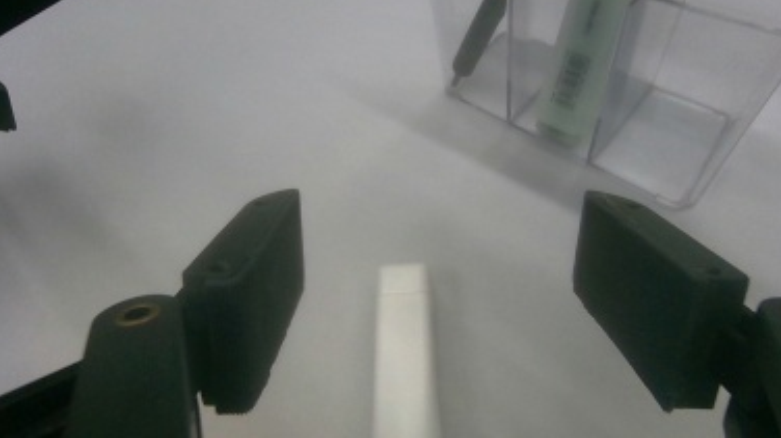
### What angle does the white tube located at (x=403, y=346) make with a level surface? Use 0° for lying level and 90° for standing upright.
2°

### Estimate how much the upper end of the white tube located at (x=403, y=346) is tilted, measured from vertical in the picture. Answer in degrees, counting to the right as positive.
-1

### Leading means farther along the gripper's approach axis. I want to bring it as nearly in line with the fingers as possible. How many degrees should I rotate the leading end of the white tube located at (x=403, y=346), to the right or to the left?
turn it right by 1°

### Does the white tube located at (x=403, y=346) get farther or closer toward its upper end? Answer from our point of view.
farther

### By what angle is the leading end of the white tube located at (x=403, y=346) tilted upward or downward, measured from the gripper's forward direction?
up by 36°

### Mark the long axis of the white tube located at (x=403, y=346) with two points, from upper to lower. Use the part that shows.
(x=401, y=264) and (x=405, y=437)

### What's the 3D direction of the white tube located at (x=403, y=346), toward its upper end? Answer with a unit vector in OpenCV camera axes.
x=-0.01, y=-0.85, z=0.53

